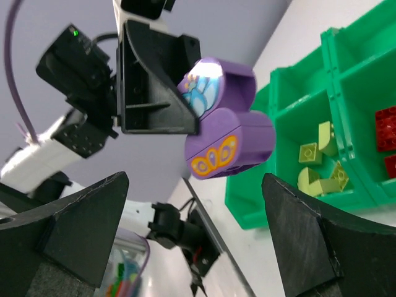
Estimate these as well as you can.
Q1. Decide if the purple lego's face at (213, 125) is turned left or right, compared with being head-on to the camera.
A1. left

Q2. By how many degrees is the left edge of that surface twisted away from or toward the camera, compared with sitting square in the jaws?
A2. 50° away

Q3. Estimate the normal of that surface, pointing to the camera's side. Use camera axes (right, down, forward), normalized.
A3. [-0.79, 0.04, -0.61]

